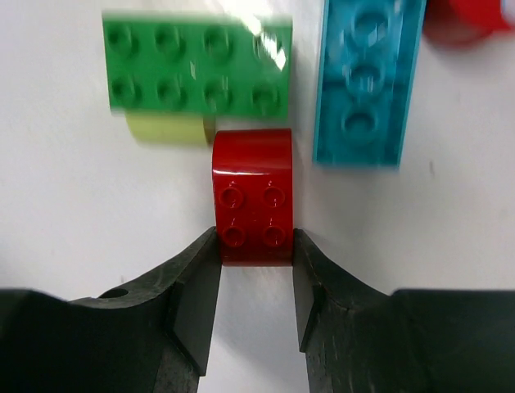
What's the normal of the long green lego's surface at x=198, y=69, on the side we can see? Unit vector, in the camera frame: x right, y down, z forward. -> x=-0.12, y=0.32, z=-0.94
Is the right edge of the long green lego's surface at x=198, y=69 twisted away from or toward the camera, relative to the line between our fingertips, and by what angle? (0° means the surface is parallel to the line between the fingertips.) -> Toward the camera by 5 degrees
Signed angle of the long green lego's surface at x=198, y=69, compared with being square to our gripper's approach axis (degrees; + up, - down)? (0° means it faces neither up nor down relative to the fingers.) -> 31
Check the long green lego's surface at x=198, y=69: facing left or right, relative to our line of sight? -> Left
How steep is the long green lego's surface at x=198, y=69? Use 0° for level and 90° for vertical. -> 1 degree
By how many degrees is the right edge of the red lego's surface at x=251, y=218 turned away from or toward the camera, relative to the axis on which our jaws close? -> Toward the camera by 2 degrees
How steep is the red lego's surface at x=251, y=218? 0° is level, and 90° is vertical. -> 5 degrees
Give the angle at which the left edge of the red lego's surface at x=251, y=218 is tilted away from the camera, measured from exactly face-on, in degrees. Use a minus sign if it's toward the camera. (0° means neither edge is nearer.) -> 6
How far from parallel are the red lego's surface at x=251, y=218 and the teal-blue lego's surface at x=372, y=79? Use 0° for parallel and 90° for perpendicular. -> 5 degrees
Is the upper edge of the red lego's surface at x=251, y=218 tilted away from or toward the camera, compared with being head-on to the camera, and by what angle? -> Toward the camera by 26 degrees
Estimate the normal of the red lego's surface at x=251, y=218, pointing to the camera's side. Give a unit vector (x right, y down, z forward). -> x=-0.08, y=0.38, z=-0.92
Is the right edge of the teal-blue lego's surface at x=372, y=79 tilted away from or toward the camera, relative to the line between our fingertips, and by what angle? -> Toward the camera by 4 degrees
